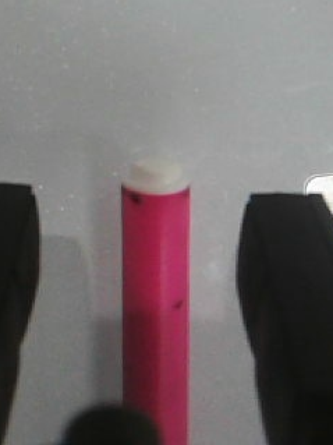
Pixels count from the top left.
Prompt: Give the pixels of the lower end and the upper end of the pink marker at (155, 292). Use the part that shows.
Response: (153, 444) and (157, 159)

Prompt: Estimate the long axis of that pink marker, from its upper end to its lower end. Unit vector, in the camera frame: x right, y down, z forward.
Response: (-0.02, 0.95, 0.33)

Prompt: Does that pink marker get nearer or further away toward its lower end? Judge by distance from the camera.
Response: Further away.

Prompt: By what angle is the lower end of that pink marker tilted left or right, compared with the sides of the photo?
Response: 1° left.

